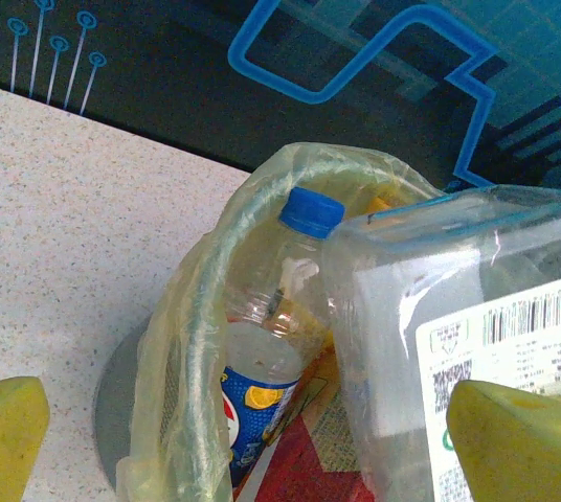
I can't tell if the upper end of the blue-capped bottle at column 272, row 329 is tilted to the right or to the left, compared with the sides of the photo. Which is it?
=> Right.
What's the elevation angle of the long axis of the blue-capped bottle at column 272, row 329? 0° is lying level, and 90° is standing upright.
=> 27°.
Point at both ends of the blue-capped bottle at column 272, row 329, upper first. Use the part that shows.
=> column 302, row 188 and column 238, row 487
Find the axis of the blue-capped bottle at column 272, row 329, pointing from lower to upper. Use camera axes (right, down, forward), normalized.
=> (0.21, -0.98, -0.01)
